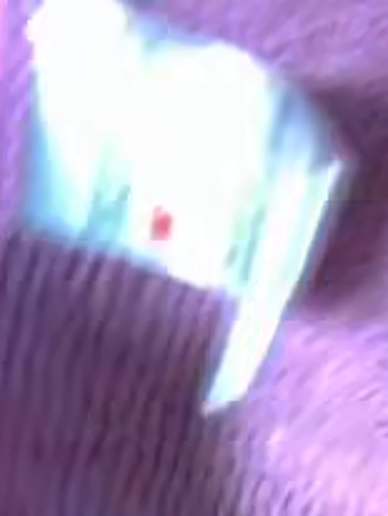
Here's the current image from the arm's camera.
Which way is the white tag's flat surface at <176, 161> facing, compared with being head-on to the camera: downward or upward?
down

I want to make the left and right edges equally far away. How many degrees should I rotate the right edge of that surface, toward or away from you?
turn it away from me by 36°

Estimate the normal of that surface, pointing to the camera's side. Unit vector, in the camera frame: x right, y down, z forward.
x=-0.56, y=0.26, z=-0.79

